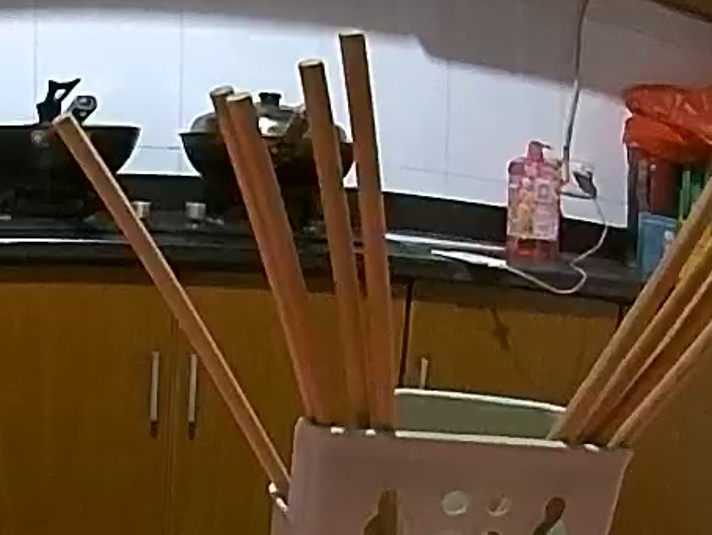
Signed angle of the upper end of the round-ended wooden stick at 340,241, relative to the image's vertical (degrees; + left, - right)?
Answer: 9
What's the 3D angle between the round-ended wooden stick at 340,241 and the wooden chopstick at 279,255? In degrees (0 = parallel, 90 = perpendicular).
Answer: 10°
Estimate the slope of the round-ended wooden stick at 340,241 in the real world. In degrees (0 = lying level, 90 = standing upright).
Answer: 66°
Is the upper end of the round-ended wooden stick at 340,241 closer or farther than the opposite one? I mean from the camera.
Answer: closer
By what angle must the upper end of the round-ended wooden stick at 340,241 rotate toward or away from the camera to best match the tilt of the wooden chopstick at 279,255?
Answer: turn it toward the camera by 9°
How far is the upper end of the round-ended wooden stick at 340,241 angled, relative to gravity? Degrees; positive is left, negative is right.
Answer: 12
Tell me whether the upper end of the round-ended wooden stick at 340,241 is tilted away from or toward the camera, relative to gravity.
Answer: toward
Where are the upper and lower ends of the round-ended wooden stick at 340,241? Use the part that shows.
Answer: 308,60 and 364,426
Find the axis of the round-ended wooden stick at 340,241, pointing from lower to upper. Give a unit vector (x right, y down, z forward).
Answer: (-0.11, -0.90, -0.41)
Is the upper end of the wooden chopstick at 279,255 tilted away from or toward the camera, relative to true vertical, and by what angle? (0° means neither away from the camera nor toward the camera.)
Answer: toward by 30°
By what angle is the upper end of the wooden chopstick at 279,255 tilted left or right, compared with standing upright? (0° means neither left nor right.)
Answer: left by 19°
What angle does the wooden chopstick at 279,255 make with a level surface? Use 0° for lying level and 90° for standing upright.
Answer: 56°
